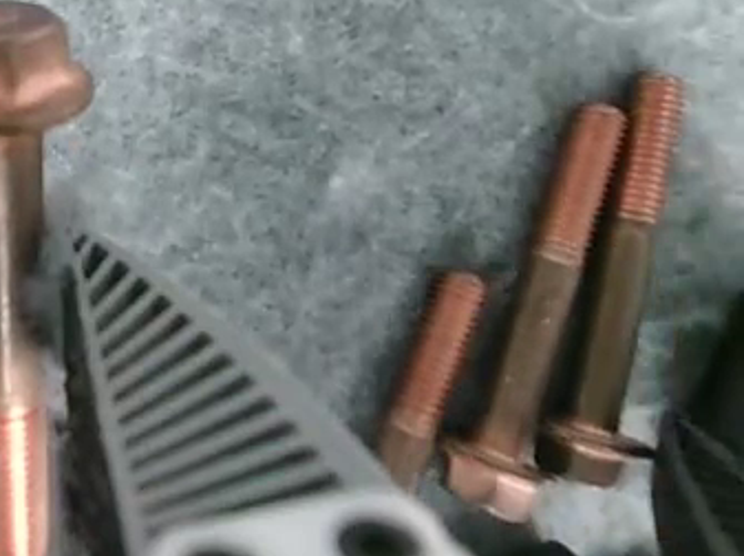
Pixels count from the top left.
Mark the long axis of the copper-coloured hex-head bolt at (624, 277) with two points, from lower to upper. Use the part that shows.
(582, 483) and (665, 74)
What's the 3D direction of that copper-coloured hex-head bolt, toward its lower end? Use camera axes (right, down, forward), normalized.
x=-0.24, y=0.97, z=-0.05
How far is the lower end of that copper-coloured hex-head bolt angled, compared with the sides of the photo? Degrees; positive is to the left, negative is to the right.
11
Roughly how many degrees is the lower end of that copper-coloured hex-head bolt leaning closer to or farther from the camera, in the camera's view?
closer to the camera by 6 degrees
